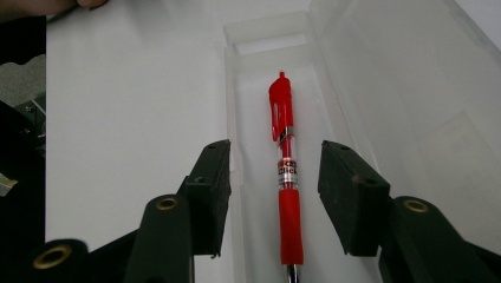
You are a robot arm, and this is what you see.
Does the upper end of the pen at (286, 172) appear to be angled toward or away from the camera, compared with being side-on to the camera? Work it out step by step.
Ends: upper (278, 72); lower (295, 282)
Axis, lower to upper (right, down, forward): x=0.00, y=-0.85, z=0.53
Result: Away.
